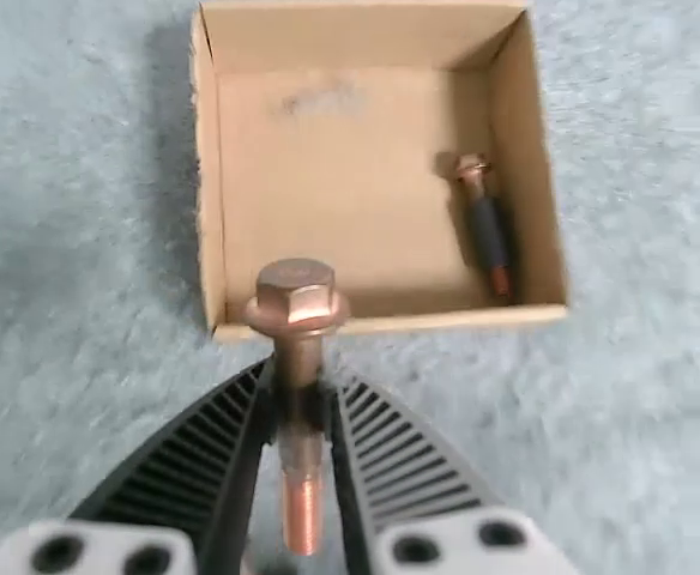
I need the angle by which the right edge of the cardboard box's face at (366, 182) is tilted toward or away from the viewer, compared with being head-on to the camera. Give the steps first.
Normal (right, down, forward): (0.09, -0.13, -0.99)
Result: 7° away
